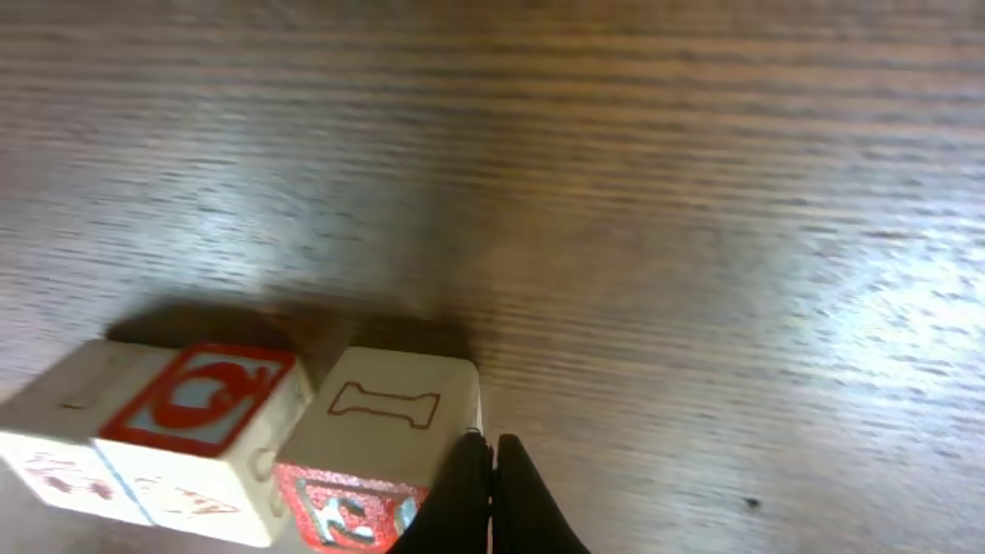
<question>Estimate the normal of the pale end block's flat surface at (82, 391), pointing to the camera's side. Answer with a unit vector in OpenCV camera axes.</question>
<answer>(-0.06, -0.83, -0.56)</answer>
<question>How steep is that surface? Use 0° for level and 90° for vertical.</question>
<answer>89°.</answer>
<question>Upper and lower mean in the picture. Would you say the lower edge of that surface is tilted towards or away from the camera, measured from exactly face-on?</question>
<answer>Towards.</answer>
